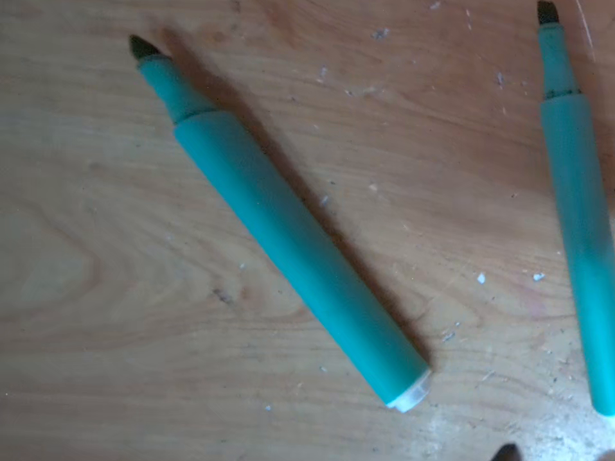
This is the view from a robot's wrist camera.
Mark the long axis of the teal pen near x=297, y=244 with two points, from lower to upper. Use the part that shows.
x=419, y=402 and x=135, y=35
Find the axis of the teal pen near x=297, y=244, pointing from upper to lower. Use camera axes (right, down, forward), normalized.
x=0.54, y=0.82, z=-0.20
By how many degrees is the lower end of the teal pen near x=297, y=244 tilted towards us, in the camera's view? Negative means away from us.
13
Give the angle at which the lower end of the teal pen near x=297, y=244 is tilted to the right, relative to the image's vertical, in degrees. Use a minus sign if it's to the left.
38
